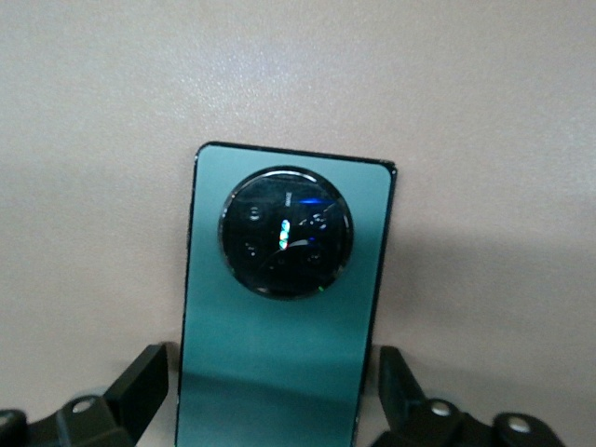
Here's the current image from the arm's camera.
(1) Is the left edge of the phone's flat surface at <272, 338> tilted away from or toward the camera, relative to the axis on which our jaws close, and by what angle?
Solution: Away from the camera by 3 degrees
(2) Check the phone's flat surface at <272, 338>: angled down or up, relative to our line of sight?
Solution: Down
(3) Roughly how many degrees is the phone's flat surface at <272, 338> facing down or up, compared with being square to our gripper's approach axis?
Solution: Down by 1 degree
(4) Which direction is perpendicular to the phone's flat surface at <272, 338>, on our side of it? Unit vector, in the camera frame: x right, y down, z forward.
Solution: x=-0.06, y=0.13, z=-0.99
